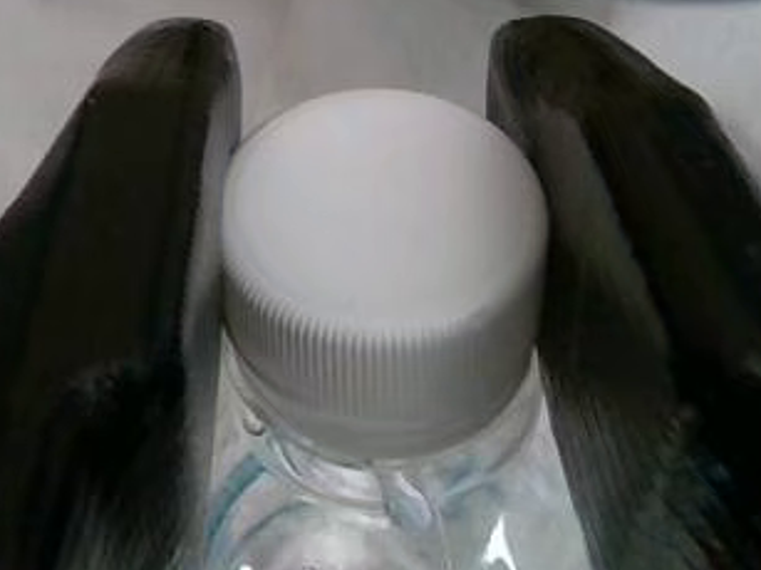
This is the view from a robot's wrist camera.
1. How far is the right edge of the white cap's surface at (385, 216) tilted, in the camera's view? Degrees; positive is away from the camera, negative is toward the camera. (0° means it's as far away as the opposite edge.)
0
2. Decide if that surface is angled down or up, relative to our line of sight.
Up.
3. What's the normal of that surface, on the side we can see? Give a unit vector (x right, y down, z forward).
[-0.01, -0.58, -0.81]
